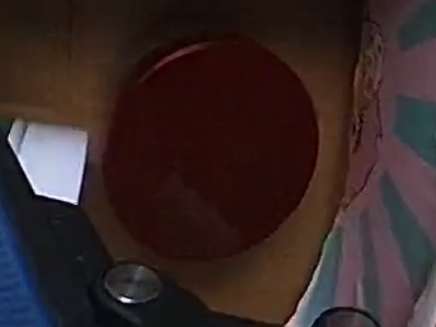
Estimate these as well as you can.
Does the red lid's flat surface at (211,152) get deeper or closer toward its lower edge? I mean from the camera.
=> Deeper
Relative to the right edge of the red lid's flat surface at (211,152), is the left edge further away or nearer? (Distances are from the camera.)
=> Nearer
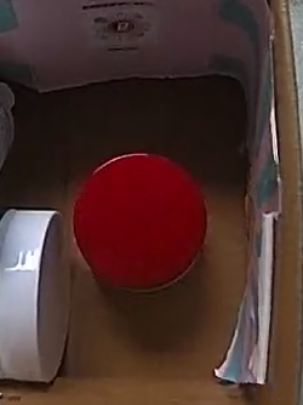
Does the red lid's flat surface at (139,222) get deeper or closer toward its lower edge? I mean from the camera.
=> Closer
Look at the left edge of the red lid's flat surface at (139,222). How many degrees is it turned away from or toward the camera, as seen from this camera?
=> Away by 2°
